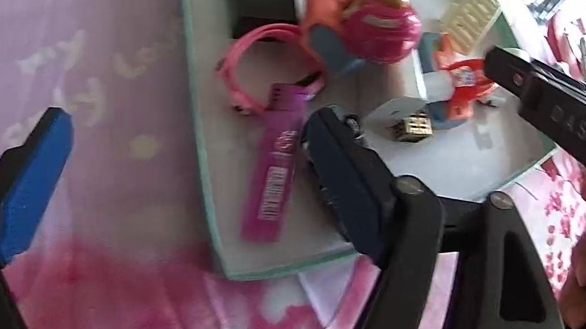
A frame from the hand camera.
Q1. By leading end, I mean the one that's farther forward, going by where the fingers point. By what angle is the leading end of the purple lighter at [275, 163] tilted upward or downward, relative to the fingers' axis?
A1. 53° upward

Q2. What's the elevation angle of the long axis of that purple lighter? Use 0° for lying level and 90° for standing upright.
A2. 16°

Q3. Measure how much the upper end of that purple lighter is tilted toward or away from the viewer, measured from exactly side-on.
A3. 1° away from the viewer

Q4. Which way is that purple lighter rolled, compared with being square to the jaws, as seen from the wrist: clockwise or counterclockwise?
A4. clockwise

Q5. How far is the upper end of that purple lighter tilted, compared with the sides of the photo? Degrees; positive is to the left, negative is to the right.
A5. -11

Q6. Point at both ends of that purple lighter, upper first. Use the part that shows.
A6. [288, 83] and [258, 242]

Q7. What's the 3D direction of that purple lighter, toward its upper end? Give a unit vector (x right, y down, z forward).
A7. x=0.15, y=-0.99, z=0.02

